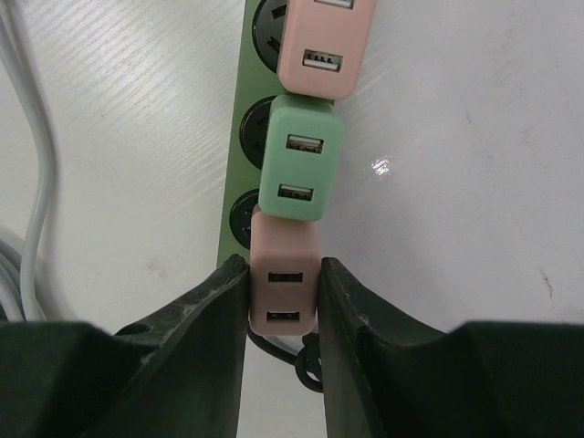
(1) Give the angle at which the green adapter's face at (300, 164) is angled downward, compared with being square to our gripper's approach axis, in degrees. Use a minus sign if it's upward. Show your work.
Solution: Normal (right, down, forward): [0.01, 0.41, -0.91]
Fingers: [0.00, -0.77, 0.64]
Result: -26
